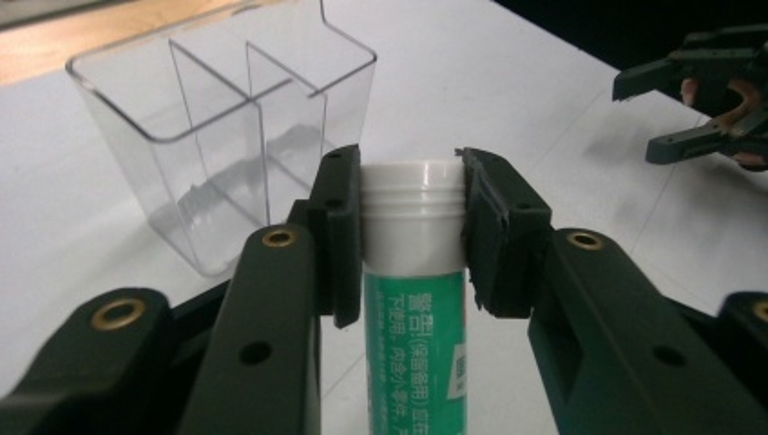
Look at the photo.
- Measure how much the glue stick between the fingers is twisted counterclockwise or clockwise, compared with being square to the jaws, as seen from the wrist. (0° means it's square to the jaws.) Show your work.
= Ends: upper <405, 162>; lower <423, 434>
Axis, lower to upper (right, down, forward): [-0.07, -0.99, -0.10]
Fingers: [0.00, -0.30, 0.95]
Result: 4 degrees CCW
